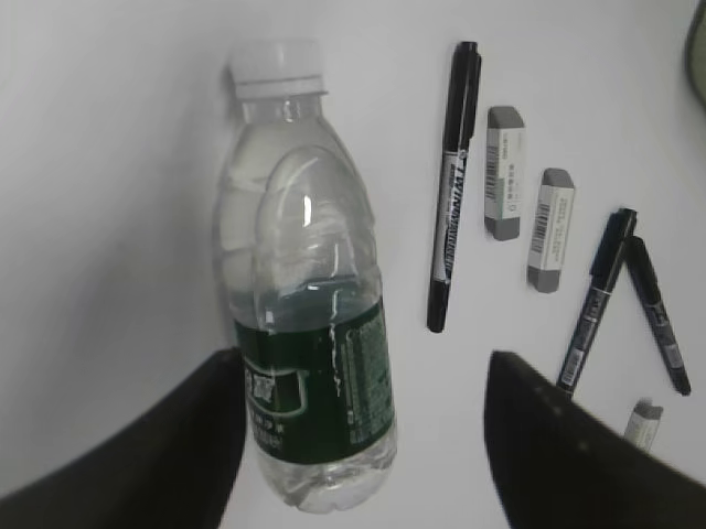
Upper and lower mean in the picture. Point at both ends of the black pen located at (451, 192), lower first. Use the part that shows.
(434, 332) and (469, 42)

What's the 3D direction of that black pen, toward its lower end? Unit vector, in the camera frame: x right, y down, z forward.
(-0.08, 0.96, 0.26)

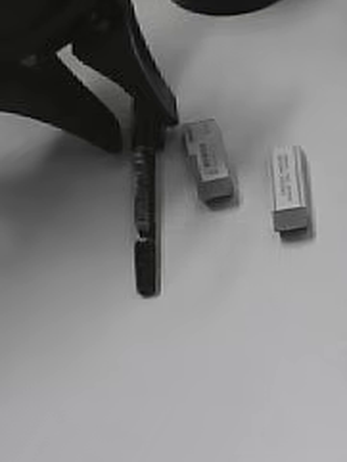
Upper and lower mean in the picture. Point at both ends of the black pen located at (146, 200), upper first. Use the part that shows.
(145, 103) and (147, 296)

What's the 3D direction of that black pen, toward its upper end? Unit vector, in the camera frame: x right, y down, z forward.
(0.00, -0.71, 0.70)

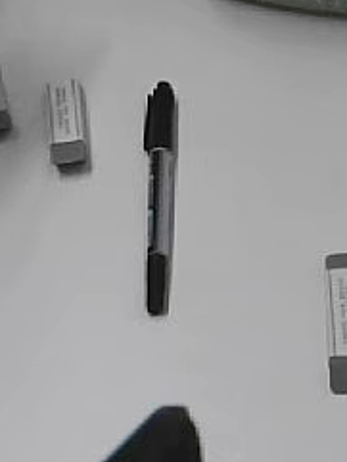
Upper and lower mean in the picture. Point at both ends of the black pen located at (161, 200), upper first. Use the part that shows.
(163, 83) and (158, 315)

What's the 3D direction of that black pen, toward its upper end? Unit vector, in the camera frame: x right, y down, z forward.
(0.01, -0.77, 0.64)

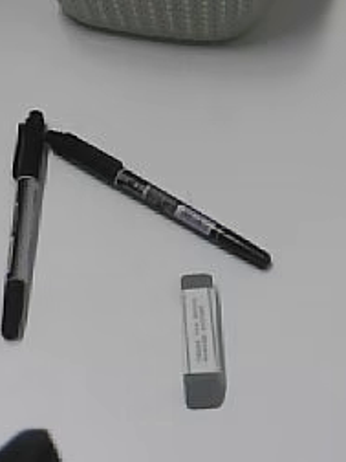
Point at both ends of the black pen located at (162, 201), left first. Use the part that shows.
(46, 134) and (270, 265)

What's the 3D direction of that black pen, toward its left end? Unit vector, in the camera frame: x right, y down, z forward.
(-0.77, -0.45, 0.46)

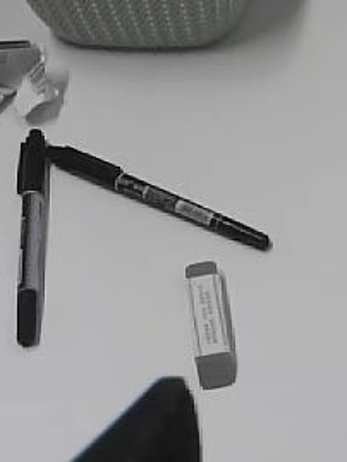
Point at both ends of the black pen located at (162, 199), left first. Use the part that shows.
(46, 149) and (270, 246)

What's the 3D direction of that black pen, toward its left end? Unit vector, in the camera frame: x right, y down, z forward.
(-0.79, -0.36, 0.49)

